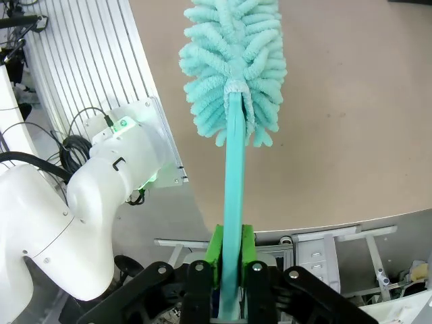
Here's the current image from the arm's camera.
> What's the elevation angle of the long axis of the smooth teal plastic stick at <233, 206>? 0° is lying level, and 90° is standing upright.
33 degrees
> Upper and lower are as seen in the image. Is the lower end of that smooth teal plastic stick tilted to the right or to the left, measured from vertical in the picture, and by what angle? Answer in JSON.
{"direction": "left", "degrees": 3}
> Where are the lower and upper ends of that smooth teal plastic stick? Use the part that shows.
<226, 319> and <237, 92>
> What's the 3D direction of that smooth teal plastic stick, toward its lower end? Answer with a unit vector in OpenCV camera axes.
(-0.04, 1.00, -0.09)
